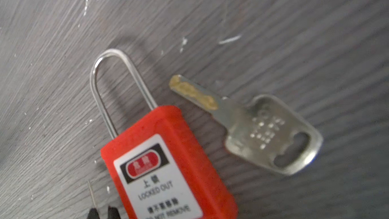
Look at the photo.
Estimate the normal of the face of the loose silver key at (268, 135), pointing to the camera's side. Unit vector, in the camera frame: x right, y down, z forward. x=-0.25, y=0.02, z=-0.97
